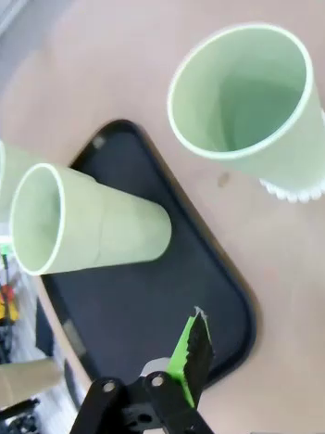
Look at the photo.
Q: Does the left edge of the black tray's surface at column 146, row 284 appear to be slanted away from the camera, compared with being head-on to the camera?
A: yes
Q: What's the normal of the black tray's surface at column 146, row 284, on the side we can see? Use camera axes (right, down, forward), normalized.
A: (-0.59, -0.09, -0.80)
